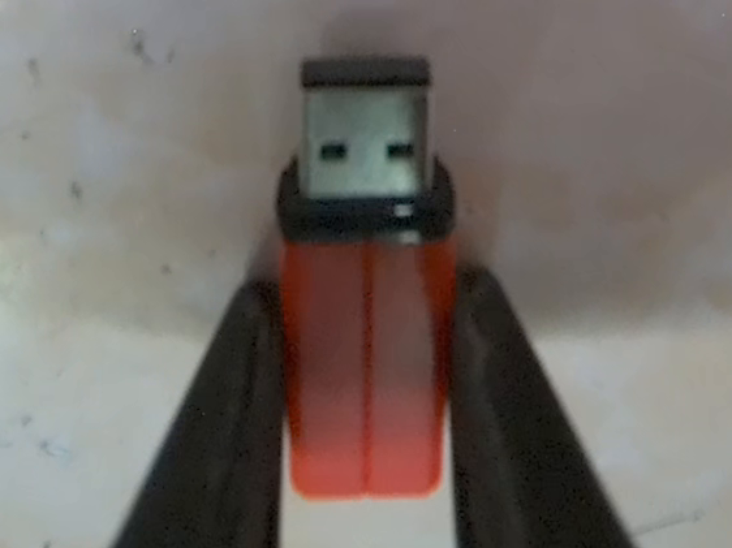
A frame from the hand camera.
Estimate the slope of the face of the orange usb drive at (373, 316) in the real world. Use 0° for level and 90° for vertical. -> 13 degrees
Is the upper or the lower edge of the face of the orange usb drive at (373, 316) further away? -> lower
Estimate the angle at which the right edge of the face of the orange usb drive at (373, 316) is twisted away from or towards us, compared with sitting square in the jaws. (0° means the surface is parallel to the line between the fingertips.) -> 5 degrees away
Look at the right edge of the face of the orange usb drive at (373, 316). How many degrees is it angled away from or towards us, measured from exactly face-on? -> 7 degrees away
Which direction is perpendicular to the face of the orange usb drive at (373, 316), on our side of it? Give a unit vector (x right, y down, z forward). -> x=0.09, y=0.60, z=-0.80
